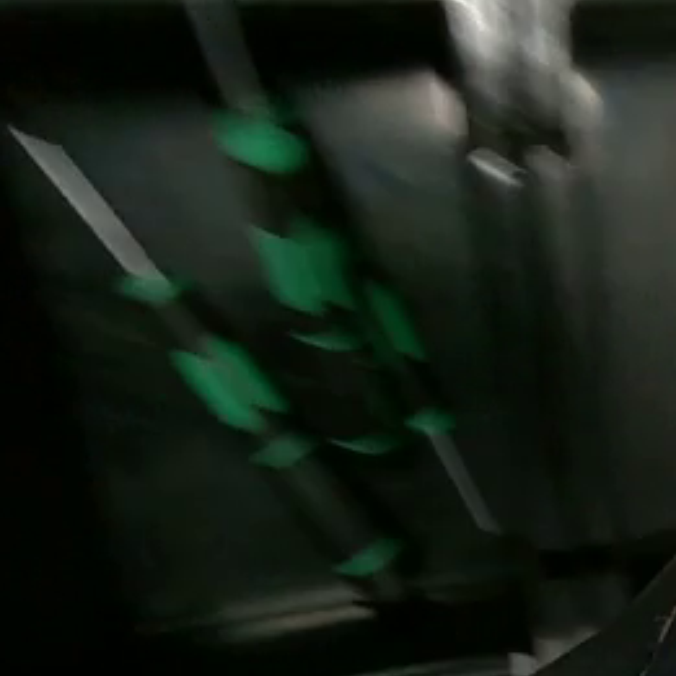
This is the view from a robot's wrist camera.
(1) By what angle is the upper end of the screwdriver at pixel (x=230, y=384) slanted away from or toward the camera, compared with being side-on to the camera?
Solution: 2° away from the camera.
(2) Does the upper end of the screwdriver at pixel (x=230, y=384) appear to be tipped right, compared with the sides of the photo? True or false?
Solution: False.
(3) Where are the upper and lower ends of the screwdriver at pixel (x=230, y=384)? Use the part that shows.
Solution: (x=25, y=123) and (x=400, y=602)
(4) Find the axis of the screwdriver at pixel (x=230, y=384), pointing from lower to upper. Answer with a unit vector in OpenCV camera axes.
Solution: x=-0.55, y=-0.84, z=0.02
